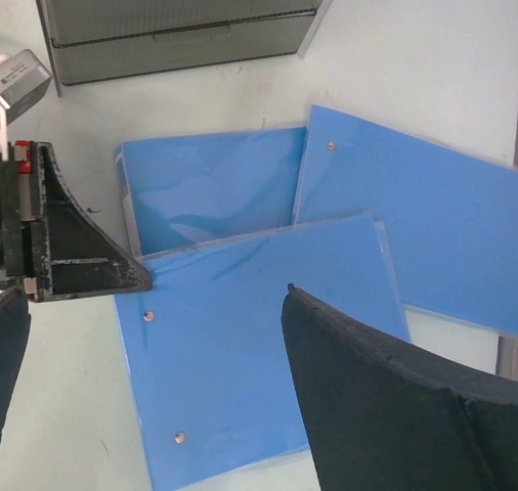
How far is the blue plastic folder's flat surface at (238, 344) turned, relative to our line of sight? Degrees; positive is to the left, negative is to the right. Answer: -19
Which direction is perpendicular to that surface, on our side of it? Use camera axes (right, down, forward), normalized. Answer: (0.37, -0.17, -0.91)
